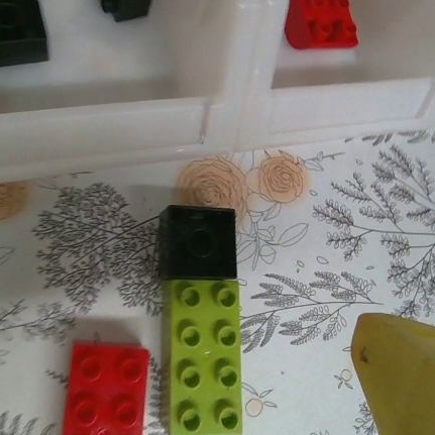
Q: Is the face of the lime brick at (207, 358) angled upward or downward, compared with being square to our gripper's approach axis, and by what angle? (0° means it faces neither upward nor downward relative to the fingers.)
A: Upward by 39 degrees.
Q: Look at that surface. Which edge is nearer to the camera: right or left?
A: The left edge.
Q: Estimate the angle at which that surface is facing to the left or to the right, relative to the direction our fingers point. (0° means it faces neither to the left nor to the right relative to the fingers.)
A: To the right by 15 degrees.
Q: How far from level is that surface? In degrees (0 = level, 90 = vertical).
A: 1 degree.
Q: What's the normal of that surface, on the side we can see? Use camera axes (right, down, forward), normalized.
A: [0.33, -0.17, -0.93]
